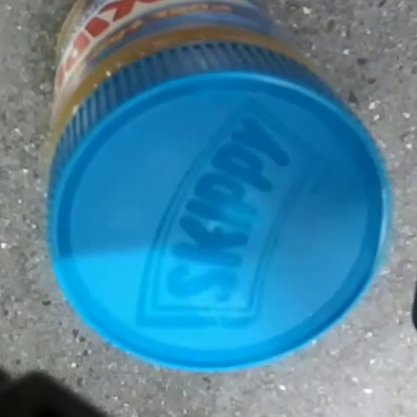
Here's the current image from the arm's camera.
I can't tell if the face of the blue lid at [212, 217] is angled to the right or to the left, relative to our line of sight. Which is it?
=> Right
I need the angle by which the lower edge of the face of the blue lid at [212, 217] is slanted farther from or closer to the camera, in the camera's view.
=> Farther by 26 degrees
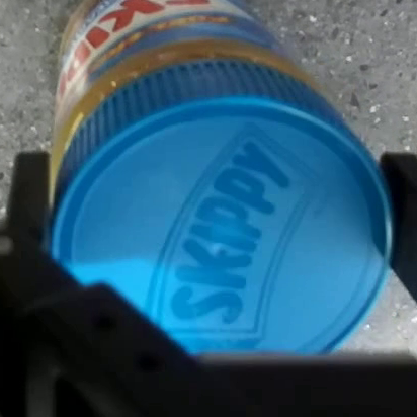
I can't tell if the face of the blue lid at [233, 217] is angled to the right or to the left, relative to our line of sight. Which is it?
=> Right
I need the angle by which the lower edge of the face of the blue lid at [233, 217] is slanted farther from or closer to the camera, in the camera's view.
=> Farther by 25 degrees
